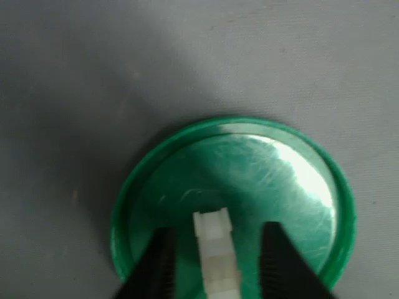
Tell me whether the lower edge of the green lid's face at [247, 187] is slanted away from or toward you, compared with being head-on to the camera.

away from me

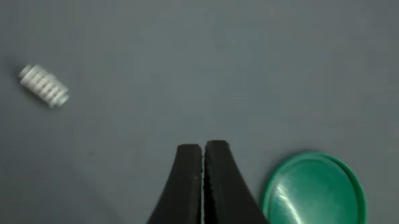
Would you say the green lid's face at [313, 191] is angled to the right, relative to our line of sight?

yes

